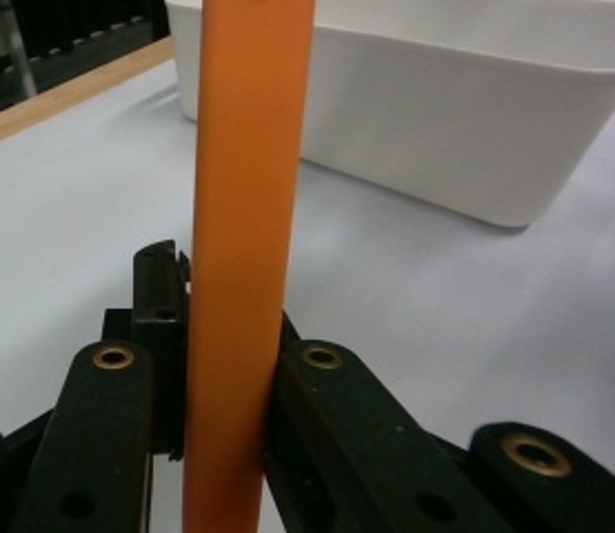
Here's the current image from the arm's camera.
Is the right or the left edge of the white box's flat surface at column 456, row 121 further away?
the left edge
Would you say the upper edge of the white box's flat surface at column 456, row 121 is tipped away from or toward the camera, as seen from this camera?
toward the camera
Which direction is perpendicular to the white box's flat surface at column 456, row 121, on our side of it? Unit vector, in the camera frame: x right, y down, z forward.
(-0.53, 0.58, -0.63)
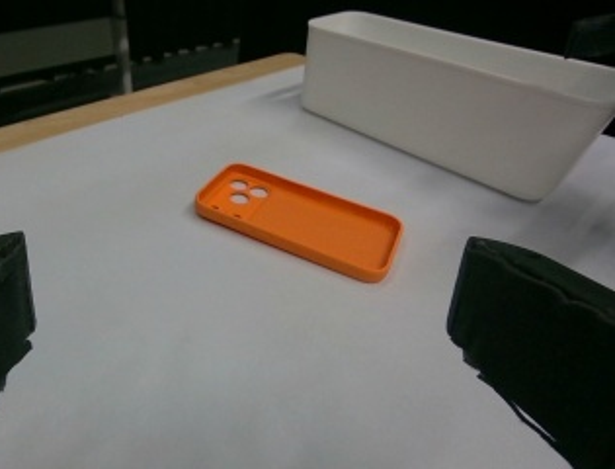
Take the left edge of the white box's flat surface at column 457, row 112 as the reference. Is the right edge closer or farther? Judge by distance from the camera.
closer
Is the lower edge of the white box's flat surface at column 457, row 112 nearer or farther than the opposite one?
farther
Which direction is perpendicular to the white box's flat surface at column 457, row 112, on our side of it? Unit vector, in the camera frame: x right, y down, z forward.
(-0.61, 0.44, -0.66)
